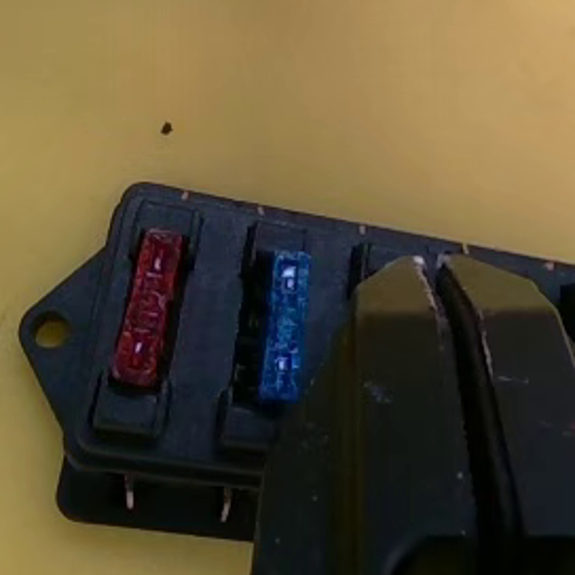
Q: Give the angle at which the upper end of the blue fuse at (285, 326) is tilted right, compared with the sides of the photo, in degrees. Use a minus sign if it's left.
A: 6
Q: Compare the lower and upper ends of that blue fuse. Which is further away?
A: Upper.
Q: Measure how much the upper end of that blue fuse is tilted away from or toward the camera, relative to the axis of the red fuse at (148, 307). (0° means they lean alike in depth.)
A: Away by 4°.
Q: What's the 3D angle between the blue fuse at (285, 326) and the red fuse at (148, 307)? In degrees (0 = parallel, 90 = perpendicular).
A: 5°.
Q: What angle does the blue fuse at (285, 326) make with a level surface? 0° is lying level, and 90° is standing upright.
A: 7°.
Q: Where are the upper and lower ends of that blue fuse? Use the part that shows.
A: (293, 251) and (276, 402)
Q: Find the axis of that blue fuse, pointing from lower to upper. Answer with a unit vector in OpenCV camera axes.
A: x=0.10, y=-0.94, z=0.31
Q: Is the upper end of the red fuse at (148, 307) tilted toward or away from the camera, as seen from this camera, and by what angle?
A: Away by 11°.
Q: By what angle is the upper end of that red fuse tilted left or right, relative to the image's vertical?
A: Right by 12°.
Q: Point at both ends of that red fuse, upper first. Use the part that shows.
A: (164, 231) and (132, 386)
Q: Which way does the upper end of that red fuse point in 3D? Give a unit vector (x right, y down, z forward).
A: x=0.14, y=-0.96, z=0.24
